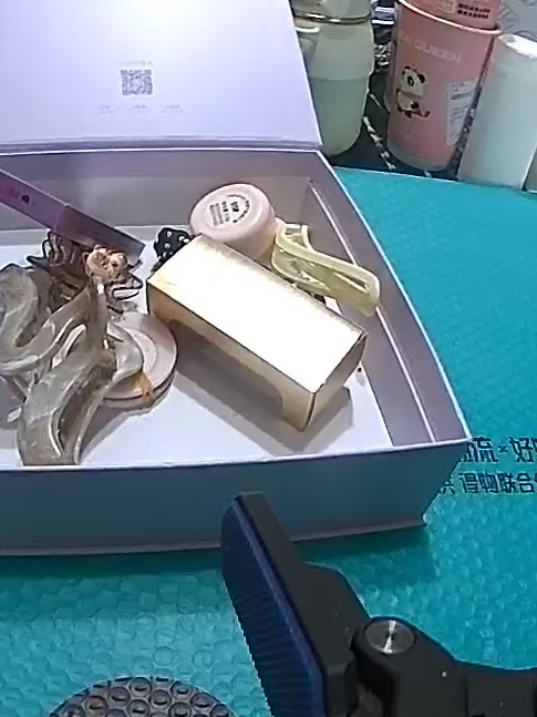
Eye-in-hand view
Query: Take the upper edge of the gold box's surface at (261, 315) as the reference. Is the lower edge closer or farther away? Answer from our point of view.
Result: Closer
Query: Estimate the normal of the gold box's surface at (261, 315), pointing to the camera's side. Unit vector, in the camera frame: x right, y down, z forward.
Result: (0.01, -0.52, -0.86)
